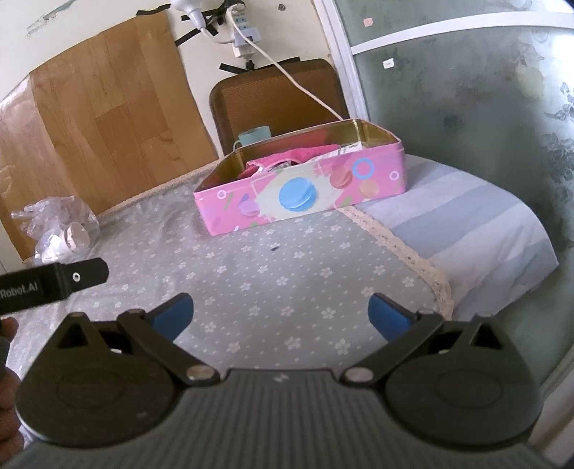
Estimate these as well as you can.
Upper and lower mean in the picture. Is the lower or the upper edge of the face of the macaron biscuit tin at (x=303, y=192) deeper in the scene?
Lower.

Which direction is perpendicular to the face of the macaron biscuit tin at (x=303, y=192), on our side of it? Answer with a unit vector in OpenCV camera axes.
x=-0.07, y=0.48, z=-0.87

